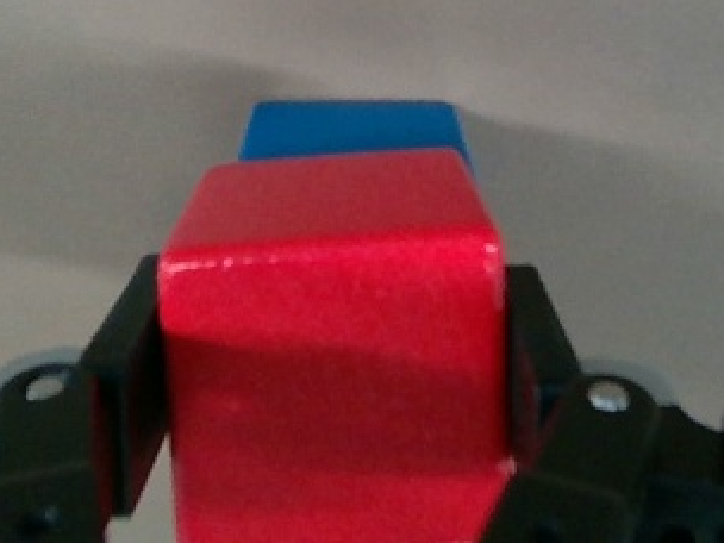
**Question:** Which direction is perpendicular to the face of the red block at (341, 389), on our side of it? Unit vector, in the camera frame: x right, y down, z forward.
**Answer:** [0.00, 0.37, -0.93]

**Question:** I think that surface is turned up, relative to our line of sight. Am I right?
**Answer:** No

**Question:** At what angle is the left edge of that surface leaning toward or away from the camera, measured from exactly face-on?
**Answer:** Away by 1°

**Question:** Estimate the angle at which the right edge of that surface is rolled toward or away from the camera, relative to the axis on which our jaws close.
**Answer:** Away by 2°

